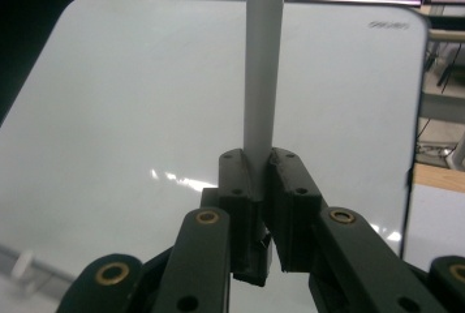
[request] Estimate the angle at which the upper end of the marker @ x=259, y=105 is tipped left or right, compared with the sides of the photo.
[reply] 2° right
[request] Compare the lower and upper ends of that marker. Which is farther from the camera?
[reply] the lower end
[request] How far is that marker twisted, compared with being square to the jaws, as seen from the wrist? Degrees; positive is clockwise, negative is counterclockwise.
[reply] 0
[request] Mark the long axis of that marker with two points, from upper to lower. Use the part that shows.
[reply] x=263, y=0 and x=256, y=198
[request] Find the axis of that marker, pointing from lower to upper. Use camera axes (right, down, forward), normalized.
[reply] x=0.00, y=-0.93, z=-0.36
